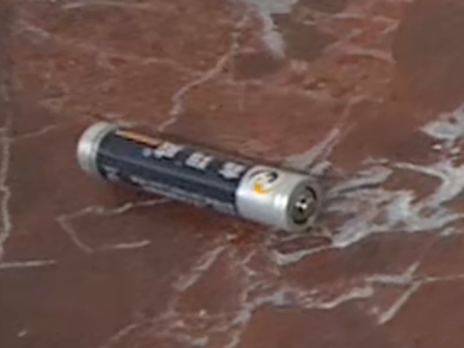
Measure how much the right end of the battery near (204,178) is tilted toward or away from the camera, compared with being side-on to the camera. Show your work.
Ends: right (319,210); left (78,144)
Axis, left to right (right, down, forward): x=0.77, y=0.23, z=-0.60
Result: Toward by 38°
